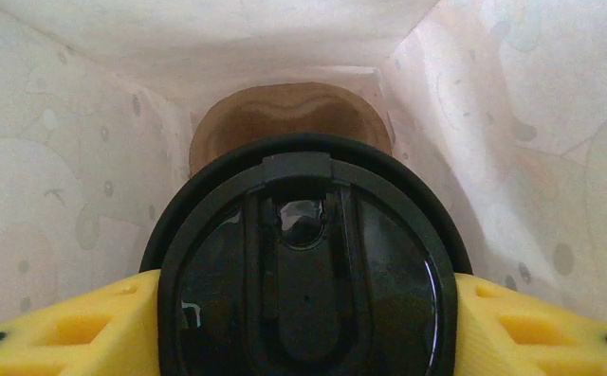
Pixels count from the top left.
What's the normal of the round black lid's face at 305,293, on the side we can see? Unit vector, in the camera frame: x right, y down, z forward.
x=0.03, y=-0.27, z=-0.96
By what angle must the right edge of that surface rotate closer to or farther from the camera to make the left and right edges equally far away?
Turn it closer to the camera by 2°
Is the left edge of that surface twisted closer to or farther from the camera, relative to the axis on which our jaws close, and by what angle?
Closer by 2°
